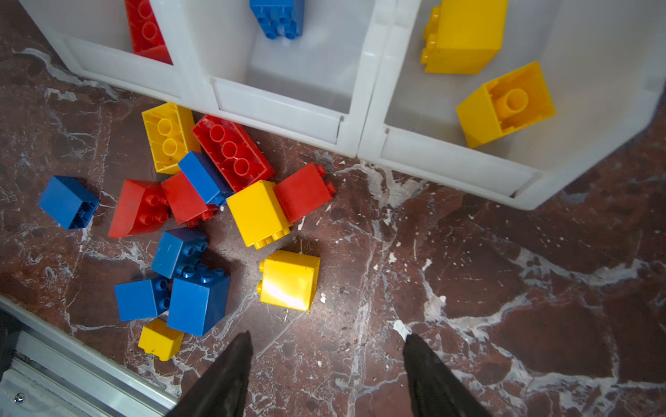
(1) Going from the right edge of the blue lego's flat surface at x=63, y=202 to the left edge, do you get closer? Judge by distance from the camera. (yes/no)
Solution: No
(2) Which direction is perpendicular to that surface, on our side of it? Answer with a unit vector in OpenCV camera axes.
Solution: [-0.09, 0.04, -1.00]
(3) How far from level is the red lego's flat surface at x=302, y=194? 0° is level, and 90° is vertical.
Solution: 0°
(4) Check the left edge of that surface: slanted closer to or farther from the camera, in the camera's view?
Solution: Farther from the camera
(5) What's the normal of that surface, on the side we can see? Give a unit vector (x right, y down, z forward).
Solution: [-0.09, 0.05, -0.99]
